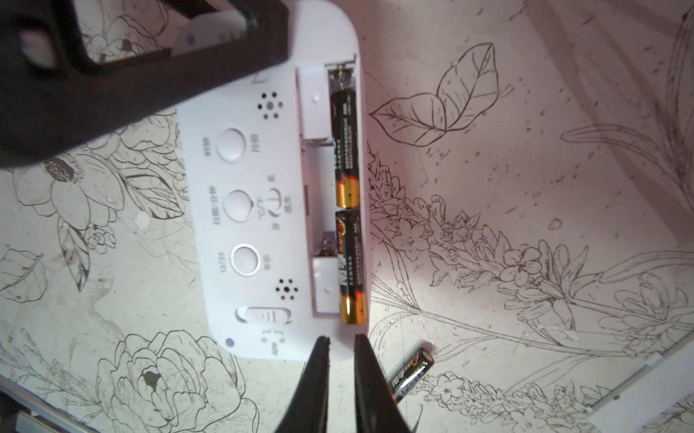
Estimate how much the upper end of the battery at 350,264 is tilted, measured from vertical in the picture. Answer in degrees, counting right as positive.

-4

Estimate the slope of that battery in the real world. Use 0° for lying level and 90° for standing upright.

0 deg

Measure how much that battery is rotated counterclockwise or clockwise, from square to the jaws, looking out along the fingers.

counterclockwise by 5 deg

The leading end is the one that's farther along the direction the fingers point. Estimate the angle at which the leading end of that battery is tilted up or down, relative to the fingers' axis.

up by 73 deg

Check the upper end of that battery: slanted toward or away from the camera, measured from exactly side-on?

toward

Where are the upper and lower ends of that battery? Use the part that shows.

347,209 and 354,324

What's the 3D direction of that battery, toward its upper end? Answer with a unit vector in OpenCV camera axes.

[-0.07, -0.98, -0.19]

